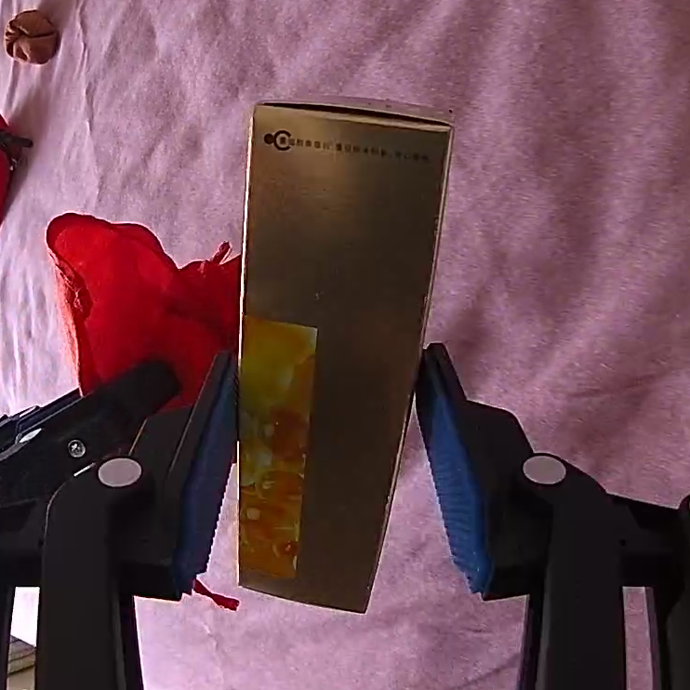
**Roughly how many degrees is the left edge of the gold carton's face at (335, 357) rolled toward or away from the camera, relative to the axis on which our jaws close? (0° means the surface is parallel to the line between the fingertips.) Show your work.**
Normal (right, down, forward): [-0.17, 0.44, -0.88]
Line between the fingertips: [1.00, 0.00, 0.03]
Result: away by 12 degrees

